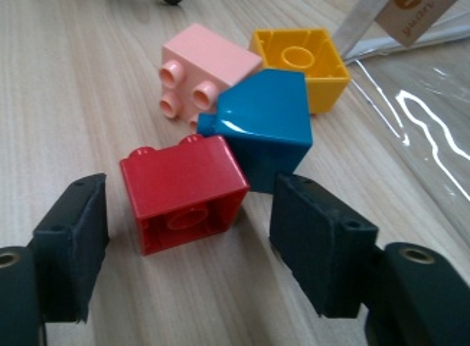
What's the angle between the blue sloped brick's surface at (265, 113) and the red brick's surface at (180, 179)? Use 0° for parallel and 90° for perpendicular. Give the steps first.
Normal (right, down, forward): (0.19, -0.50, -0.84)
Other normal: (0.18, -0.50, -0.85)
Result: 1°
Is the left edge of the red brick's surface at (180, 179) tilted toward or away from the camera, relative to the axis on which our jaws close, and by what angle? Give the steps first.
Normal (right, down, forward): (0.18, -0.50, -0.85)
Line between the fingertips: (0.97, 0.01, 0.23)
Result: 1° away
